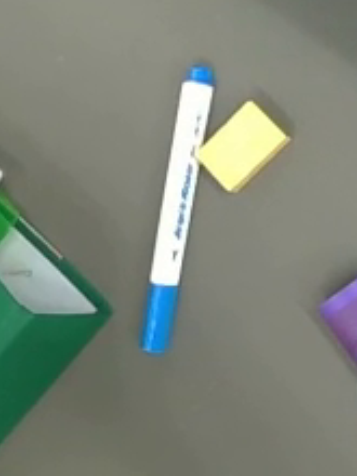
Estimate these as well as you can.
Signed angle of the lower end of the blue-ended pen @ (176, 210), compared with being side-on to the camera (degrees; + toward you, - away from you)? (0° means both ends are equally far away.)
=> -1
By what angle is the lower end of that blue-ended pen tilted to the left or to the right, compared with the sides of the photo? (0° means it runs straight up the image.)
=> Left by 10°
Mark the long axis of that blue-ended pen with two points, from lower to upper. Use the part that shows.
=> (150, 353) and (201, 65)
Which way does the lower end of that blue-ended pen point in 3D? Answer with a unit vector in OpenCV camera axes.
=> [-0.17, 0.98, 0.05]
